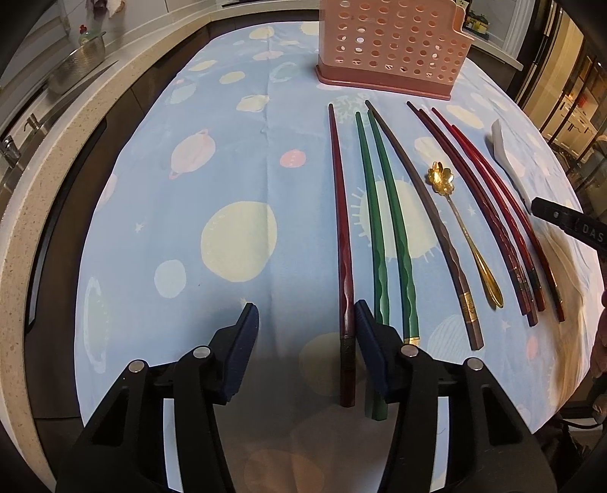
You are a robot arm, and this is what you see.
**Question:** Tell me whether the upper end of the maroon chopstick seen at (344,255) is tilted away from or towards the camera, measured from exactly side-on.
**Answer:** Away

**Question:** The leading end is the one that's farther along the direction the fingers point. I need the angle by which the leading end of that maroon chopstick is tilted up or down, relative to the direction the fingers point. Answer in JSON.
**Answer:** {"direction": "up", "degrees": 51}

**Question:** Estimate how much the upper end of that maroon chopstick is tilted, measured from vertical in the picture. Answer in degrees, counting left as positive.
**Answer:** 3

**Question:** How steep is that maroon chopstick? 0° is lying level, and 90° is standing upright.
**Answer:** 0 deg

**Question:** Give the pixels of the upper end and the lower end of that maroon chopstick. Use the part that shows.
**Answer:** (330,104) and (347,407)

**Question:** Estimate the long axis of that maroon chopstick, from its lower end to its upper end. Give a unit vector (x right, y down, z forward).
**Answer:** [0.01, -0.92, 0.40]

